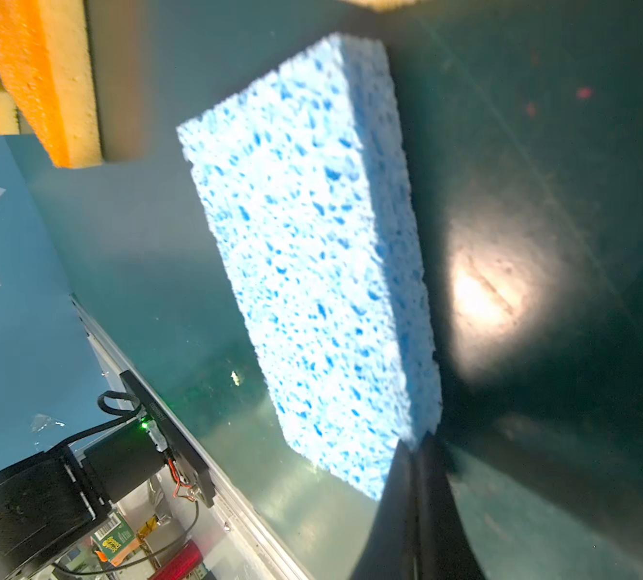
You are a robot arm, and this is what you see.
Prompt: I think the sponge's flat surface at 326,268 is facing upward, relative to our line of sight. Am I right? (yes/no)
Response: no

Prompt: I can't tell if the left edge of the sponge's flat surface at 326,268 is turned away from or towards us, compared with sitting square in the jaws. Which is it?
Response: away from us

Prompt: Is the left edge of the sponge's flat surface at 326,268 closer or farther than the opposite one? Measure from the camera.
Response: farther

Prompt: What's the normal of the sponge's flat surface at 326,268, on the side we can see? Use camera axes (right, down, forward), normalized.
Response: x=-0.73, y=0.37, z=-0.58

